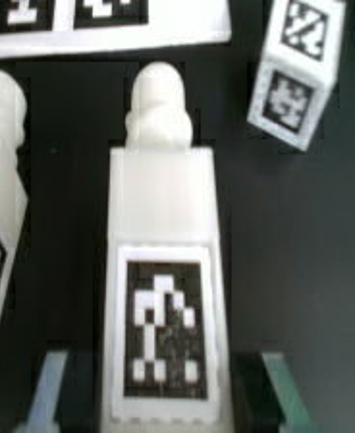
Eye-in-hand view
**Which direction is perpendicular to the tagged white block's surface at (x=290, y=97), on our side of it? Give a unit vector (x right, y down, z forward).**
x=-0.36, y=0.81, z=-0.47

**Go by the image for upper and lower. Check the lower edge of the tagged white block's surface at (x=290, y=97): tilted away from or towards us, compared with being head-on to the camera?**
Away.

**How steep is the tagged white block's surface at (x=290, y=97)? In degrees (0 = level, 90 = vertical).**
90°.

